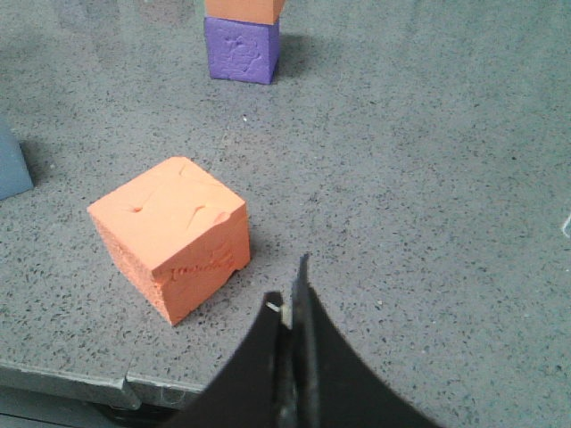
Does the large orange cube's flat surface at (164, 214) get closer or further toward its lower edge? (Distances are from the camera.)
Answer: closer
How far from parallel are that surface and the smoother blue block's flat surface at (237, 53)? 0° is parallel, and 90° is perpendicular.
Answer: 90 deg
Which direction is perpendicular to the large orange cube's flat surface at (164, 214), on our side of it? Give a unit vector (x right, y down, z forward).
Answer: [0.02, -0.65, -0.76]
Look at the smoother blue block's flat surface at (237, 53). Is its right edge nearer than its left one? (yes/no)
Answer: yes
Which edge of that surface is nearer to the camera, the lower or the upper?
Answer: the upper edge
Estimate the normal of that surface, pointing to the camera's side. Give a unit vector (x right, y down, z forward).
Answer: [-0.17, 0.75, -0.64]
